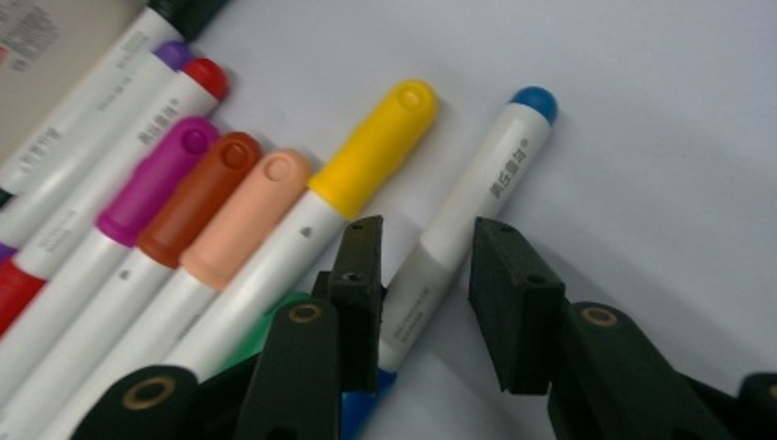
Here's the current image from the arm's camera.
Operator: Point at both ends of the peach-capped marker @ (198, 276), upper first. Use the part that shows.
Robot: (303, 156) and (54, 439)
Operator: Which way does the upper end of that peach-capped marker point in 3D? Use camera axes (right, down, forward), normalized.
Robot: x=0.65, y=-0.76, z=0.05
